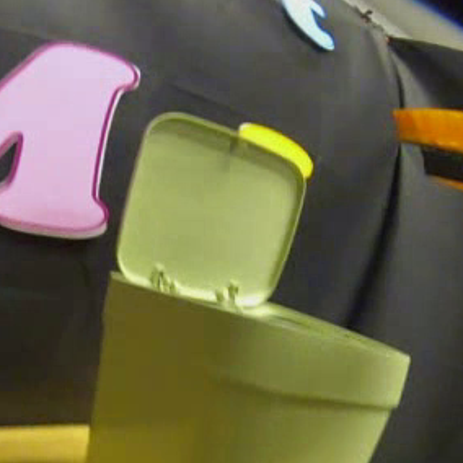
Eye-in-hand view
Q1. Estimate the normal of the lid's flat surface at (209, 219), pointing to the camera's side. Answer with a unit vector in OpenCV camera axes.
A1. (0.62, 0.14, -0.77)

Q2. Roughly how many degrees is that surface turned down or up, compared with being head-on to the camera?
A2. Down by 8°.

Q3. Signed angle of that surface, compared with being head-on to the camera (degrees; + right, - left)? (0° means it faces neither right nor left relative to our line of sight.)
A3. 36

